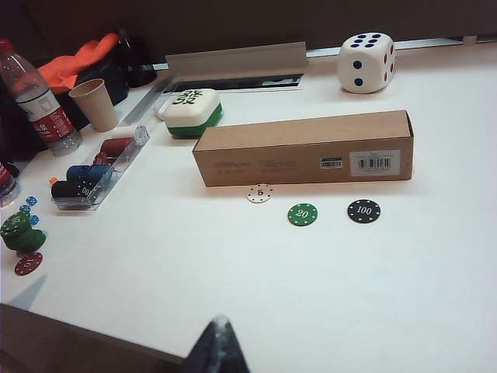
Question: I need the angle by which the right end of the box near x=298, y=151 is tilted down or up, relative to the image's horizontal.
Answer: up by 4 degrees

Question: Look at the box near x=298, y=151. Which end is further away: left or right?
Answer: the left end

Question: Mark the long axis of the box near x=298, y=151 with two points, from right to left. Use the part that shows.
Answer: x=413, y=143 and x=193, y=159

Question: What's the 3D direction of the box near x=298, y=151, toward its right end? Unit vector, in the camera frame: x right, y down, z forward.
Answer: [0.95, -0.04, -0.30]

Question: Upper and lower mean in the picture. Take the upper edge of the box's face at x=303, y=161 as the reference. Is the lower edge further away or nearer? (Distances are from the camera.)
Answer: further away

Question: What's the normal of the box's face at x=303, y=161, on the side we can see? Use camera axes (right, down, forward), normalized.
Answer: [-0.22, 0.64, -0.74]

